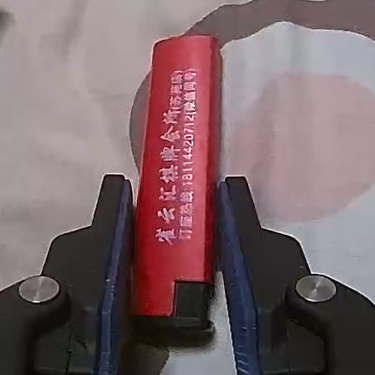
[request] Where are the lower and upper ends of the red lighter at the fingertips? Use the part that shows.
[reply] x=172, y=345 and x=186, y=33
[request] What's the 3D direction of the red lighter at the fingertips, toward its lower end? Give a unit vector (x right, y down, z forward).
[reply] [-0.03, 0.93, -0.37]
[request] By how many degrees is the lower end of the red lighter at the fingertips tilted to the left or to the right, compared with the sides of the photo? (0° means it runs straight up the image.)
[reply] To the left by 3°.
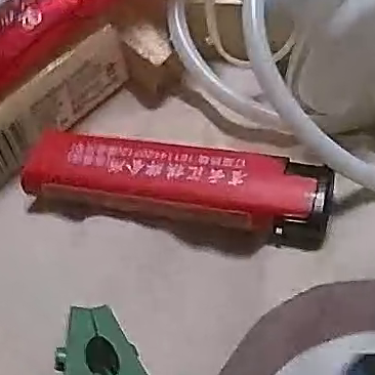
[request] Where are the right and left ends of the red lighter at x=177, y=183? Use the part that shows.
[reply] x=330, y=208 and x=24, y=159
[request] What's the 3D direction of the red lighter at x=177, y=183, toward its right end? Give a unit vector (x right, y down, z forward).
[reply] [0.94, 0.15, -0.32]
